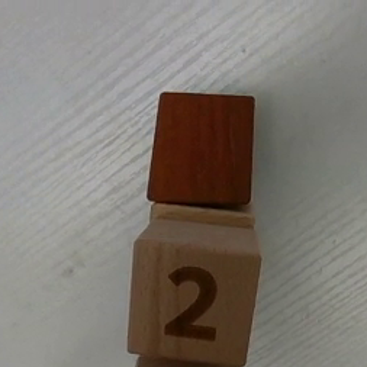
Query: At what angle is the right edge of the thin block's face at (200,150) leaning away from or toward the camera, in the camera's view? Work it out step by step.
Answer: Normal (right, down, forward): (-0.02, -0.63, -0.77)
Result: 0°
